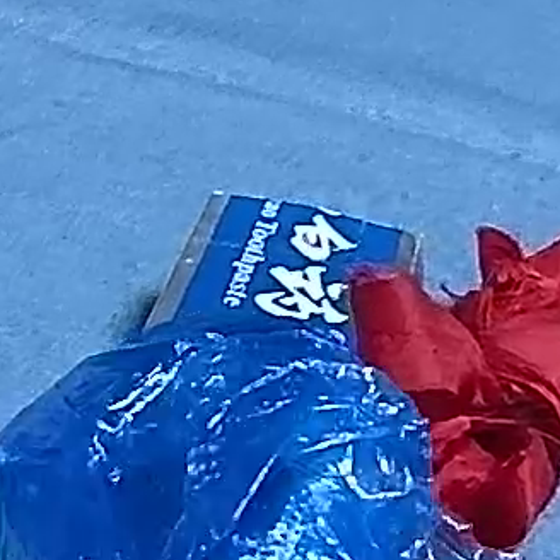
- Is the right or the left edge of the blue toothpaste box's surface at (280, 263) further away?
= The right edge
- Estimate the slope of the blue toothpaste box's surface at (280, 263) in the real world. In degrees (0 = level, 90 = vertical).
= 2 deg
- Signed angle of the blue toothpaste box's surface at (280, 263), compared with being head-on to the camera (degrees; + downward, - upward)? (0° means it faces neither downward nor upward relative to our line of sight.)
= -50
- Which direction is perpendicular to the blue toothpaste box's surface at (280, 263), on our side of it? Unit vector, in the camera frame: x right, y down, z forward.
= [0.18, -0.74, -0.64]
